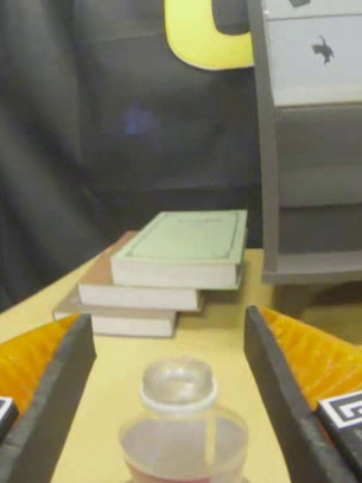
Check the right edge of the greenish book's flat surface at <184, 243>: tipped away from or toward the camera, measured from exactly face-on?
toward the camera

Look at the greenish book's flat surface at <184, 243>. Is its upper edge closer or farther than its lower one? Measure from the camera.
farther

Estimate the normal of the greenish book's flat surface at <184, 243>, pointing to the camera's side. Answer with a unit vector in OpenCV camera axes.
[-0.09, -0.92, -0.39]

